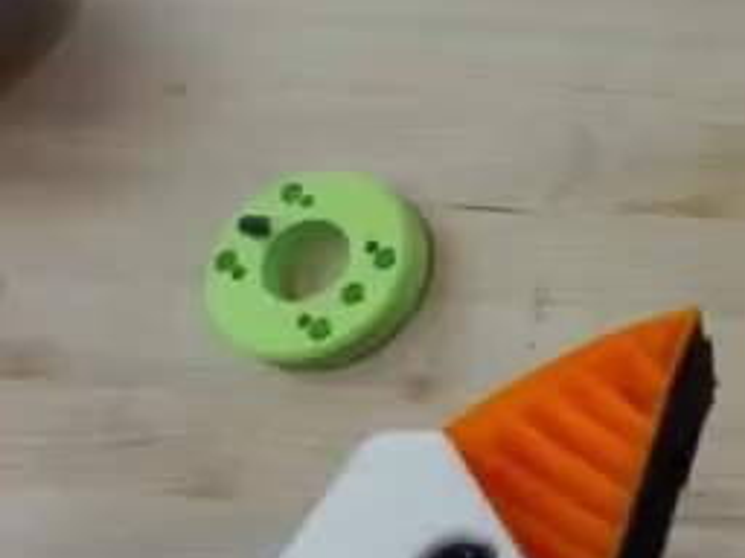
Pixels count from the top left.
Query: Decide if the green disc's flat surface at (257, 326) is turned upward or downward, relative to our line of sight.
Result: Upward
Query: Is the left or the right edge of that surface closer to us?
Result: The right edge
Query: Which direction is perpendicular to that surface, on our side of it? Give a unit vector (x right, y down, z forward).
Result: (-0.46, -0.34, -0.82)
